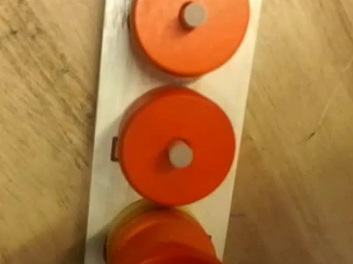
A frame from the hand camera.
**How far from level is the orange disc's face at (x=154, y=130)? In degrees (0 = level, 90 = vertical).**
3°

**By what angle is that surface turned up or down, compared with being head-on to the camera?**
10° down

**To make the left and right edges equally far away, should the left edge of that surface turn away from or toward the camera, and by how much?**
Turn it 3° away from the camera

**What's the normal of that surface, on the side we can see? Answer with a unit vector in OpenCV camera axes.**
(0.09, 0.17, -0.98)

